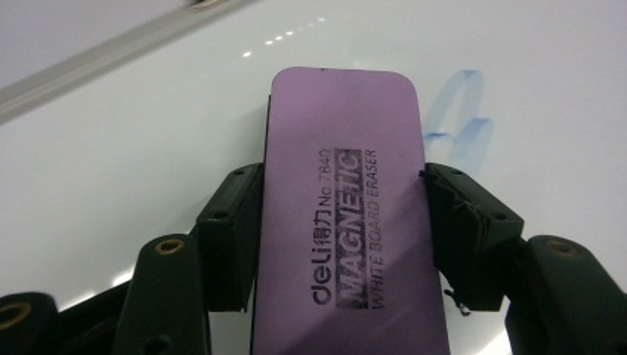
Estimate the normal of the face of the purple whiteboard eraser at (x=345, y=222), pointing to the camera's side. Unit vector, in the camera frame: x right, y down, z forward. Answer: x=0.06, y=-0.38, z=-0.92
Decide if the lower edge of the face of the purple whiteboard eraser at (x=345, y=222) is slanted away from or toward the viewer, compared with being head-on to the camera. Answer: toward the viewer
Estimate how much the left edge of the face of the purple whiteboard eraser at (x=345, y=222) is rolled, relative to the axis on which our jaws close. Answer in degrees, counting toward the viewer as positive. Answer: 4
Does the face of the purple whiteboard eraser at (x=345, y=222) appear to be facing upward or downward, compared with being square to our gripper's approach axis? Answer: upward
